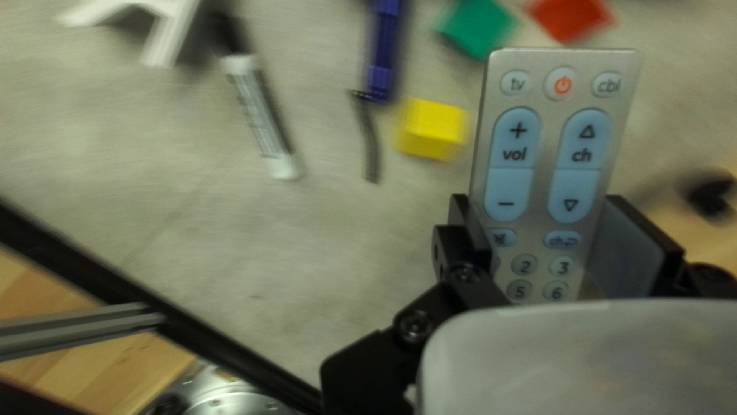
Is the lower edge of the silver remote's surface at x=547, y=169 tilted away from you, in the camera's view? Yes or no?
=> Yes
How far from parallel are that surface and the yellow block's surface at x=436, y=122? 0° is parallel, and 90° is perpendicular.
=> 35°
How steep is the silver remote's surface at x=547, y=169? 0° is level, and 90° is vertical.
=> 12°
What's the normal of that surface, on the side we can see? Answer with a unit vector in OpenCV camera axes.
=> (-0.04, 0.42, -0.91)
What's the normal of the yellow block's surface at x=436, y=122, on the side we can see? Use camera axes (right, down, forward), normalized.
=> (0.27, -0.09, -0.96)
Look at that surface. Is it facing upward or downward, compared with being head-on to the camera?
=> Up
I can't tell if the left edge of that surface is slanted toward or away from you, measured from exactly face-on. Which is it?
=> Toward
